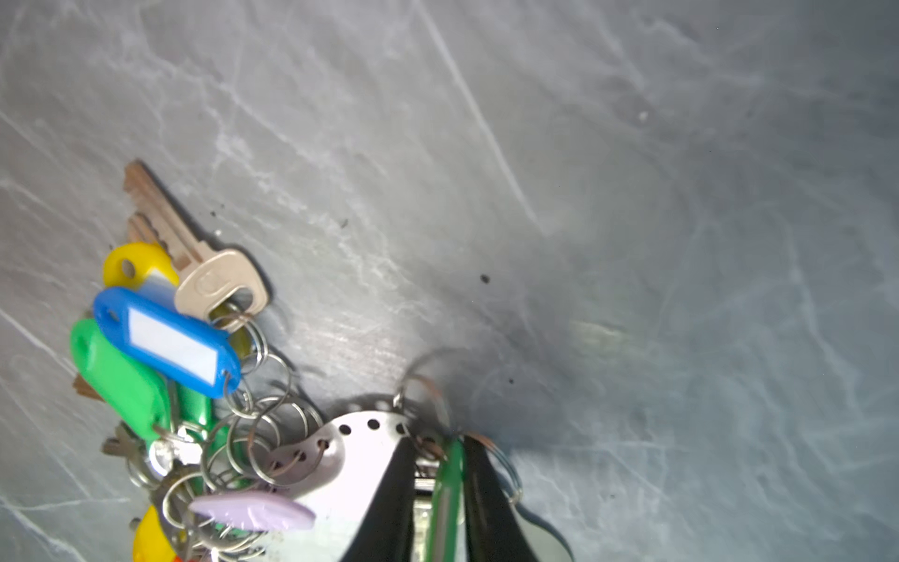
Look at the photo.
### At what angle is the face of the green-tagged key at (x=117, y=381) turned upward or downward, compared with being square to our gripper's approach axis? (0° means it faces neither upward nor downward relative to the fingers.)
Upward by 19 deg.

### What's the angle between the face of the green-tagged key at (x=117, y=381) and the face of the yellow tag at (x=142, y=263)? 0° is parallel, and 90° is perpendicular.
7 deg.

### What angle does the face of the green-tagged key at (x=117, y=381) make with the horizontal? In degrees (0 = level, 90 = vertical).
12 deg.

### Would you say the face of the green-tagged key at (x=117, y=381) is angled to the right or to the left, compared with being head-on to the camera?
To the left.

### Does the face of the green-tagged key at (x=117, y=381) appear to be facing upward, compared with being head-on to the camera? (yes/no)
No.

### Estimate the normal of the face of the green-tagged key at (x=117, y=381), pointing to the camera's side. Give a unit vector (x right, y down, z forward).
[-0.26, 0.15, -0.95]

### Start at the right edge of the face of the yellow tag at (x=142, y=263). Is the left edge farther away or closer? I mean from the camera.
Farther away.

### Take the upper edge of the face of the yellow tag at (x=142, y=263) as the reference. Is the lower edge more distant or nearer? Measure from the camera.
More distant.

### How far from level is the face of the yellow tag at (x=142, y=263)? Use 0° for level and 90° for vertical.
9 deg.

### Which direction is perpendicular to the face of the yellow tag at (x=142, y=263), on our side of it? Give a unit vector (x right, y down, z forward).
[-0.14, 0.15, -0.98]

